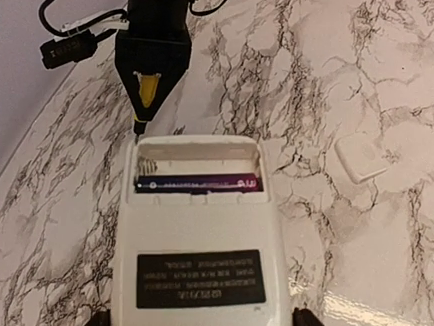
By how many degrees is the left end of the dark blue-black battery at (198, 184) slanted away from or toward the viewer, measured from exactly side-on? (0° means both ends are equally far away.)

toward the viewer by 6°

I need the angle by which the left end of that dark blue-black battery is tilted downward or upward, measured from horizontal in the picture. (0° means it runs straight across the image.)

downward by 1°

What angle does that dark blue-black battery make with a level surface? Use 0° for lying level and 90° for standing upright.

28°

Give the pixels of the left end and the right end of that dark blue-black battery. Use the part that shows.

(134, 184) and (262, 182)

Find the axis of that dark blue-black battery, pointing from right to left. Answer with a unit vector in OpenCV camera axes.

x=-0.99, y=0.01, z=-0.16

